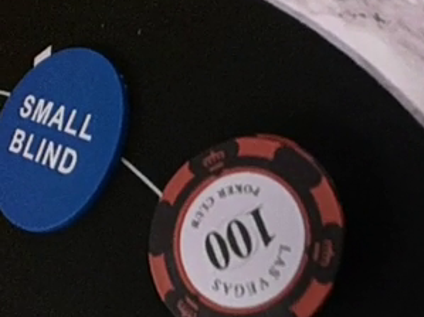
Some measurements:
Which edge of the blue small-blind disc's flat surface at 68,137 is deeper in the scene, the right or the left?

the left edge

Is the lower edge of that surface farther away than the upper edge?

nope

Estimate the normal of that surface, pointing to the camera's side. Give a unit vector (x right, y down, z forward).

(-0.39, -0.26, -0.88)

